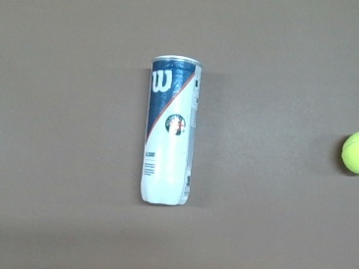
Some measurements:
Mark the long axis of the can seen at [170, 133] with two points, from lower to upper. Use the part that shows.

[163, 204] and [178, 55]

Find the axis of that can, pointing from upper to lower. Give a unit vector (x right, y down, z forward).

x=-0.11, y=0.99, z=-0.07

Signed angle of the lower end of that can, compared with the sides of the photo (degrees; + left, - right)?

6

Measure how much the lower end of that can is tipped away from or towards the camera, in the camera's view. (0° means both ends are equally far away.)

Towards by 4°

